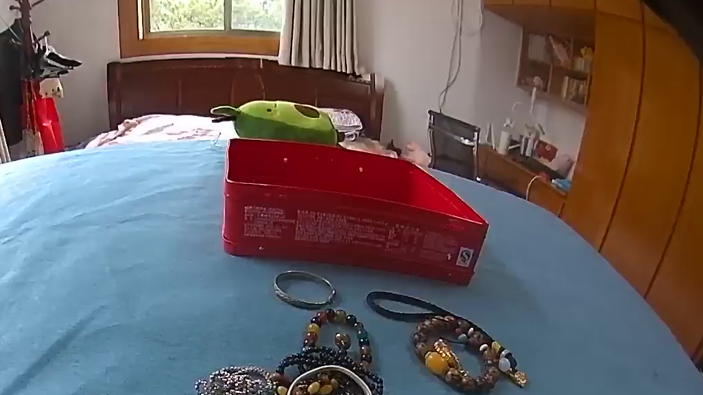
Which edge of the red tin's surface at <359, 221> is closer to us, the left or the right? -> Left
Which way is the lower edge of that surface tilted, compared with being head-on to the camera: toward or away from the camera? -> Away
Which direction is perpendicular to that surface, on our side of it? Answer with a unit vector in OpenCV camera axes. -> x=0.22, y=0.28, z=-0.93
